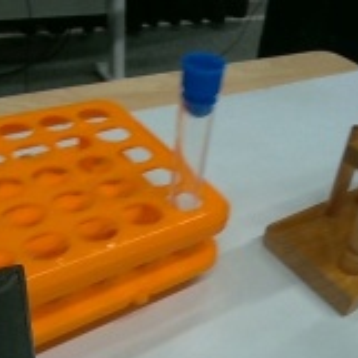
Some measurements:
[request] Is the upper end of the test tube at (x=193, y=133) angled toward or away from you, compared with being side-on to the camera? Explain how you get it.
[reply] Ends: upper (x=205, y=51); lower (x=182, y=210)
Axis, lower to upper (right, down, forward): x=0.10, y=-0.77, z=-0.63
Result: Toward
